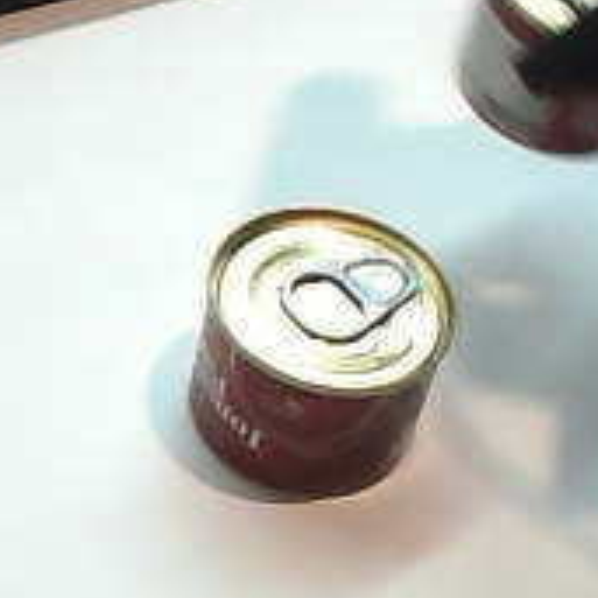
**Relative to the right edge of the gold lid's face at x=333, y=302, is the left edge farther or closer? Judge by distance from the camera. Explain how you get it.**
Normal (right, down, forward): x=0.19, y=-0.66, z=-0.73
Result: Closer

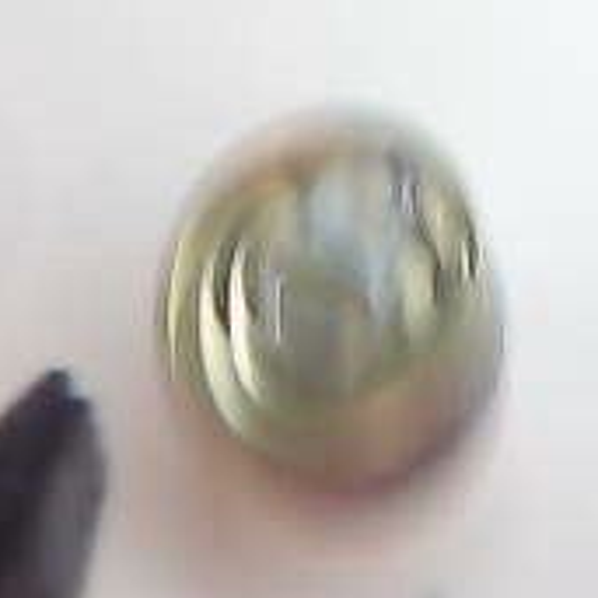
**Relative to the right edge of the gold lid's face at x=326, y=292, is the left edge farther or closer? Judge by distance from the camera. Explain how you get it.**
Normal (right, down, forward): x=-0.22, y=-0.37, z=-0.90
Result: Farther

